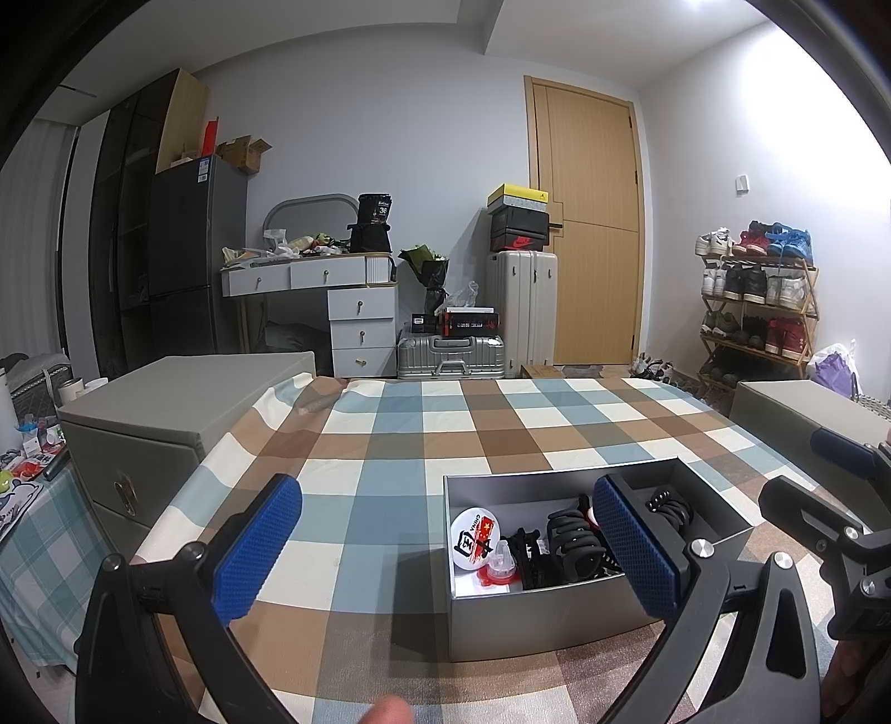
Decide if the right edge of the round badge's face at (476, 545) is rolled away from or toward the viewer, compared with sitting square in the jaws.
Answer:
away
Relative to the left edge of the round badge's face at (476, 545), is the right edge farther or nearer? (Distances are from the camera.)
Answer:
farther
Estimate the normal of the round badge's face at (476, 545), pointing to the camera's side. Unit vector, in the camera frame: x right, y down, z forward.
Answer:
[0.51, -0.36, -0.78]
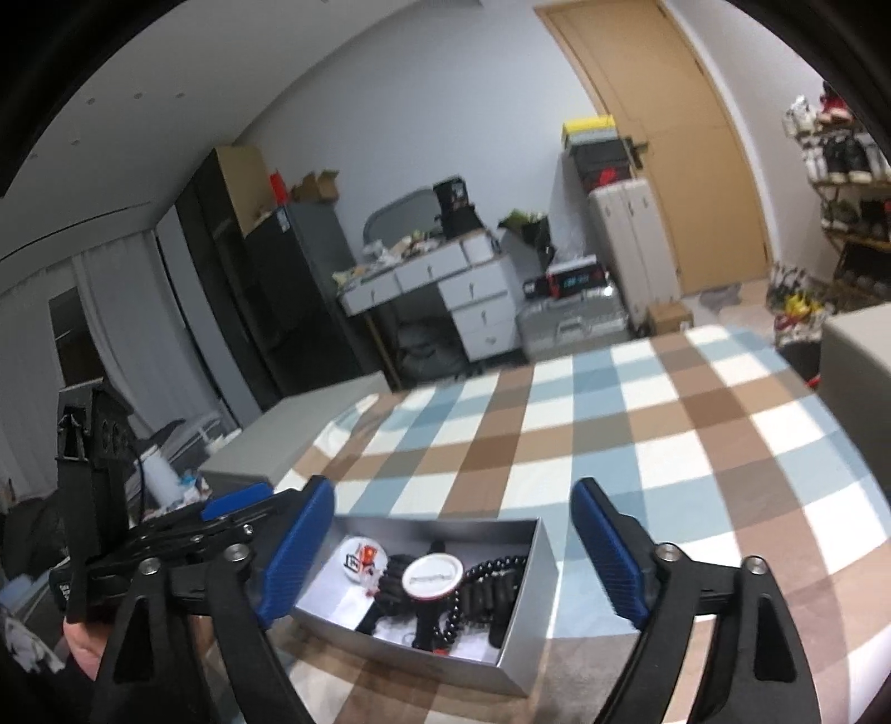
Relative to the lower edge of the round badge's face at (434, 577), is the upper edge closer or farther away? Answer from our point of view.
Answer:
farther away
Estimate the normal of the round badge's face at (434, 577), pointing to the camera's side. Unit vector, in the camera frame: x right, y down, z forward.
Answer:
[-0.26, -0.94, -0.21]
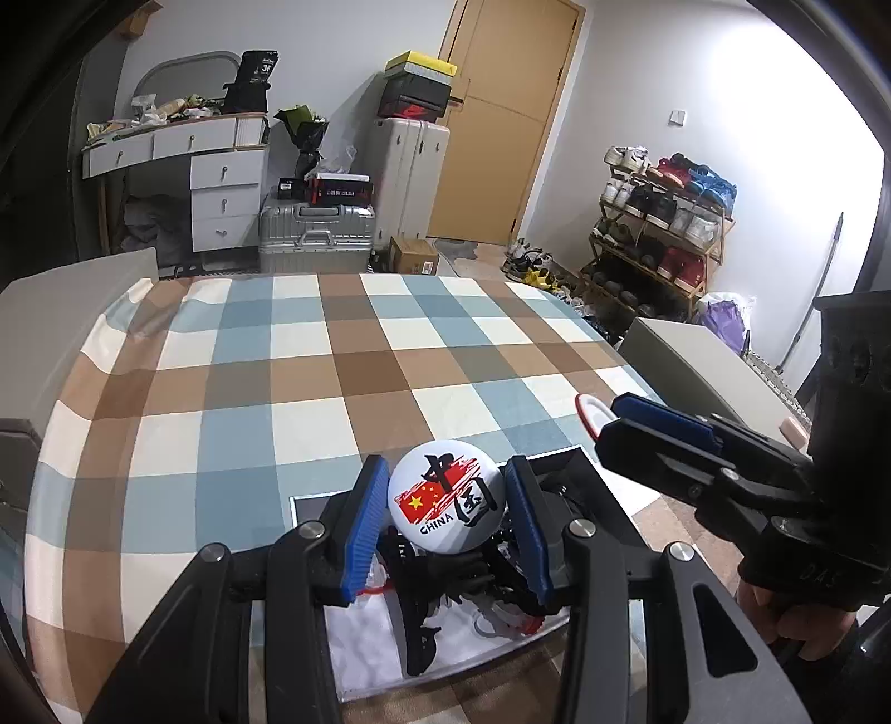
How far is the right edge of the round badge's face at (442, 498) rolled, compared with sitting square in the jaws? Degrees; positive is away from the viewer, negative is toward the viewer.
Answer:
0
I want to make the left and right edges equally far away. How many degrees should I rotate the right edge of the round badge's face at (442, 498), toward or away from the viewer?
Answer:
turn it toward the viewer by 1 degree
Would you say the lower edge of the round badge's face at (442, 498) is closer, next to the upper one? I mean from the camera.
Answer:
yes
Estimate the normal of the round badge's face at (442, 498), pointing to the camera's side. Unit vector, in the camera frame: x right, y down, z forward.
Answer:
[0.02, -0.56, -0.83]
